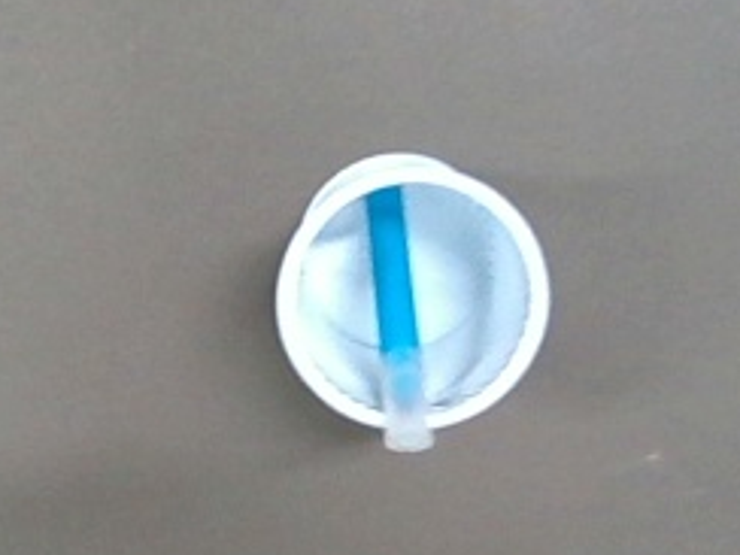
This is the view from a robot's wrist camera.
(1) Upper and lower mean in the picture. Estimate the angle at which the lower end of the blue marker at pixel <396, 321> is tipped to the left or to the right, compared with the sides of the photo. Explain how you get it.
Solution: Ends: lower <409, 451>; upper <383, 189>
Result: Right by 6 degrees
